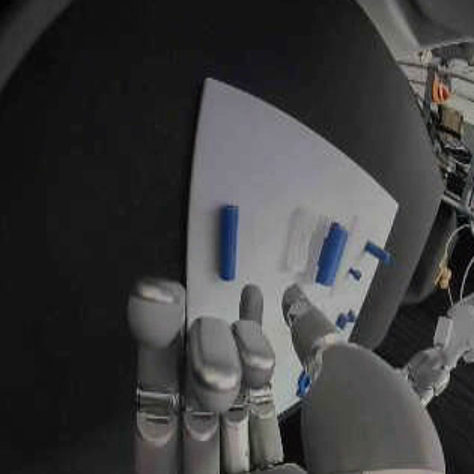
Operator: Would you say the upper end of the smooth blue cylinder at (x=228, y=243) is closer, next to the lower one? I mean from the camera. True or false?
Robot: true
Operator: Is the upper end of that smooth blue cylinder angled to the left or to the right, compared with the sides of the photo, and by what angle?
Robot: 1 degree right
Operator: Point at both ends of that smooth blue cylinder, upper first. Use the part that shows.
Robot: (x=229, y=205) and (x=228, y=280)
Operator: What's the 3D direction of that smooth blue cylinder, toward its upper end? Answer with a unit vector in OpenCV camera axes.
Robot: x=0.04, y=-0.96, z=-0.27
